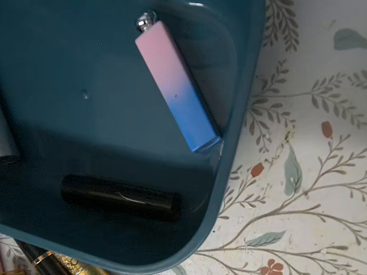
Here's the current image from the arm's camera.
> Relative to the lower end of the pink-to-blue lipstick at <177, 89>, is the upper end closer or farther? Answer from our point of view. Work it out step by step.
Ends: upper <141, 15>; lower <207, 149>
Axis, lower to upper (right, down, forward): [-0.46, -0.87, 0.18]
Result: Farther
